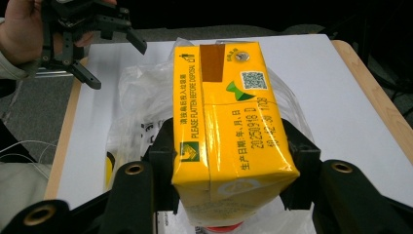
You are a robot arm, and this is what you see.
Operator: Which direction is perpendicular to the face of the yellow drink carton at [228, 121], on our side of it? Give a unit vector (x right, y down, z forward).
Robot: (-0.02, -0.48, -0.88)
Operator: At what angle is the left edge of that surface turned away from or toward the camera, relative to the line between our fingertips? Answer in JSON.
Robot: {"direction": "away", "degrees": 2}
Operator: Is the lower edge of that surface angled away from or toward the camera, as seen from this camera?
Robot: toward
